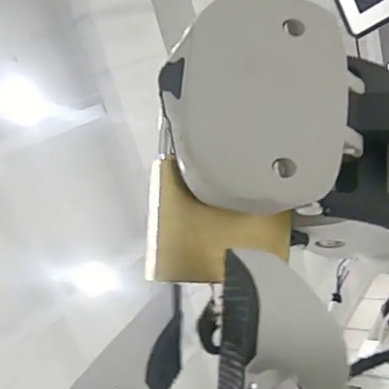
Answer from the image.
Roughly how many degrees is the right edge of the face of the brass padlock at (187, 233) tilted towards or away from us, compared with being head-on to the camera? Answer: 1° towards us.
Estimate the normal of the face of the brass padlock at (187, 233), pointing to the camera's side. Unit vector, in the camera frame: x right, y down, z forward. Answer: x=-0.01, y=0.01, z=-1.00
